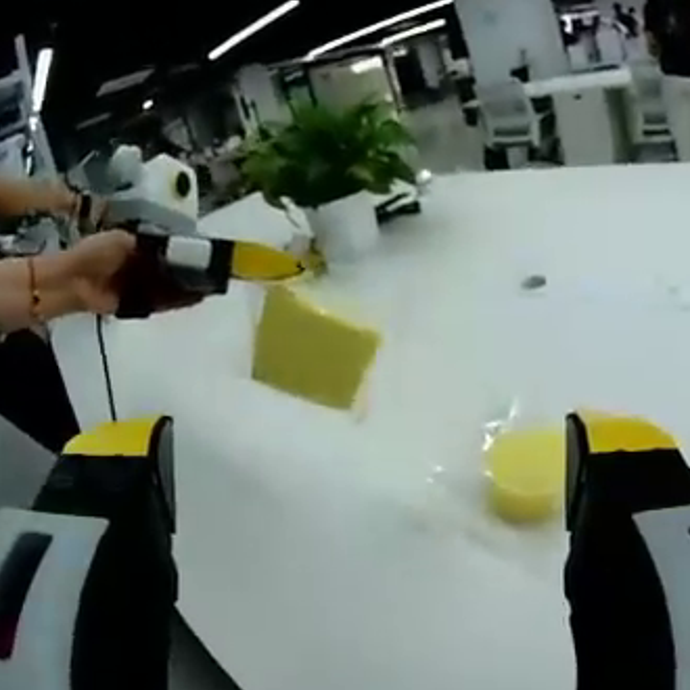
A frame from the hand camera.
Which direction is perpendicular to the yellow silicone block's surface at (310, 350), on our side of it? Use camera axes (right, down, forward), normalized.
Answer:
x=-0.22, y=0.21, z=-0.95
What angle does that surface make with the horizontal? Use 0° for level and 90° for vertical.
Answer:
68°
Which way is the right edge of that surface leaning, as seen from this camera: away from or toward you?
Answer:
toward
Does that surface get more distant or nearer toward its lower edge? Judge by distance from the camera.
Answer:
more distant
